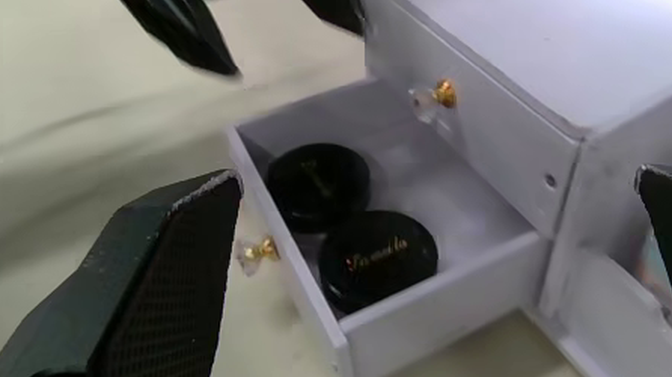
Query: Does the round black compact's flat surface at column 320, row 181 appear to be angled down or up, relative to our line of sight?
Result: Up.
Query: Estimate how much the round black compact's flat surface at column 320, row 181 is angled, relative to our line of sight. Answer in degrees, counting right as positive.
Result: -9
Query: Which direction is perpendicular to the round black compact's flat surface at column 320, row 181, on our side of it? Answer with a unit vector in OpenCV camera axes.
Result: (-0.10, -0.66, -0.75)
